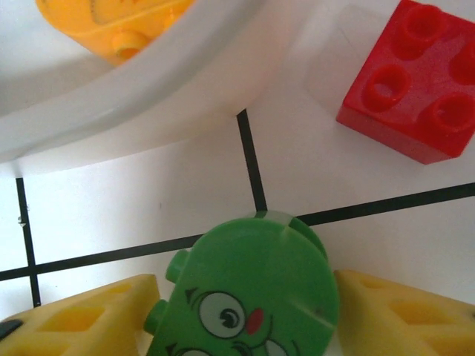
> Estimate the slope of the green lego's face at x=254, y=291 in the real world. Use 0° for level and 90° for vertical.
11 degrees
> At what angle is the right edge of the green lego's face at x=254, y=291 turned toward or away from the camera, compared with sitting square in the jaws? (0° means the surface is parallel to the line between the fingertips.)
toward the camera by 3 degrees
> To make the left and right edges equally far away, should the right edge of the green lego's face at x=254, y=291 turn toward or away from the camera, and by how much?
turn it away from the camera by 1 degree
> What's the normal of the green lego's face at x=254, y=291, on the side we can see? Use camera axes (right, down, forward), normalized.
x=-0.07, y=-0.16, z=-0.98
